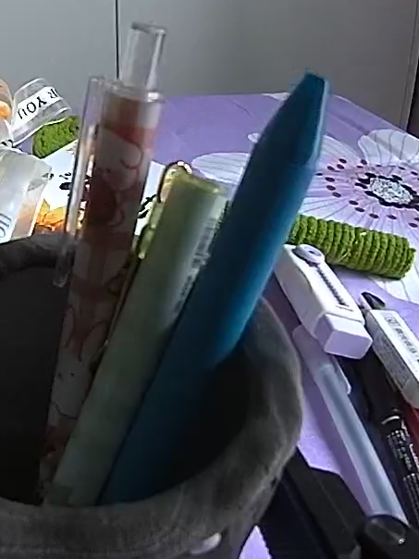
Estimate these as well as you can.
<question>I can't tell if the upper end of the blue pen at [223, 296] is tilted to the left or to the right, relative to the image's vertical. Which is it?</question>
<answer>right</answer>
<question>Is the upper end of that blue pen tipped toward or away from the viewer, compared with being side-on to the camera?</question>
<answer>toward</answer>
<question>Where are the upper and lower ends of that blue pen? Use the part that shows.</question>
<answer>[317, 75] and [114, 509]</answer>
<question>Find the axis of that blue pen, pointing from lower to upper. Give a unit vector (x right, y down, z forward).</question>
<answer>(0.38, -0.85, -0.36)</answer>
